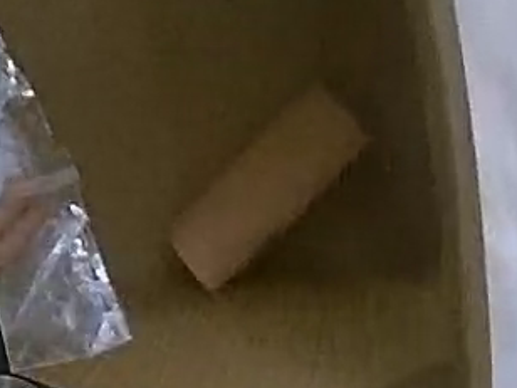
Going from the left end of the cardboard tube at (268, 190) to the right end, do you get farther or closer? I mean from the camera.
closer
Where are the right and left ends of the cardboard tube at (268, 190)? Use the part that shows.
(348, 108) and (185, 270)
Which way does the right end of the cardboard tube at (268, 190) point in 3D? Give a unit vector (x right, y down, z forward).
[0.71, -0.69, -0.16]
